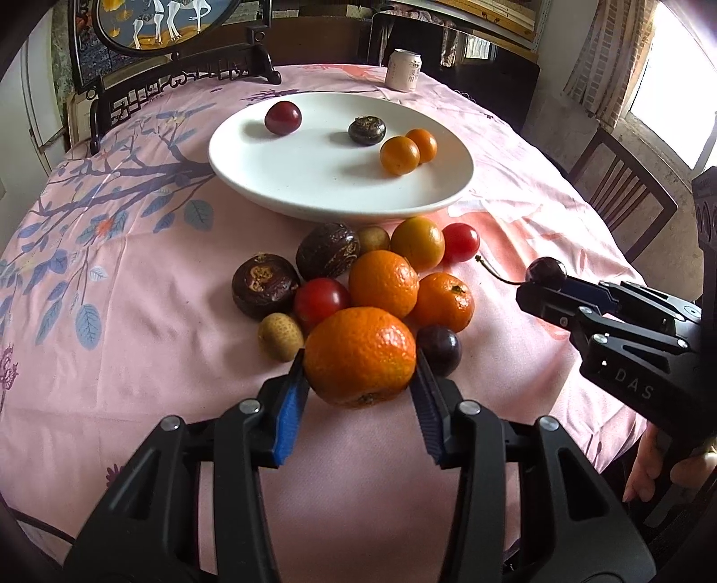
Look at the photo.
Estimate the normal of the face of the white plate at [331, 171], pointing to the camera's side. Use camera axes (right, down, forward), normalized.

x=0.14, y=-0.52, z=-0.84

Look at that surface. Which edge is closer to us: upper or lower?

lower

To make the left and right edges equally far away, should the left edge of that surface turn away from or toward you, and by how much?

turn it away from me by 8°

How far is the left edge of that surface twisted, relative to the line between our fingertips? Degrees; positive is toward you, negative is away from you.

7

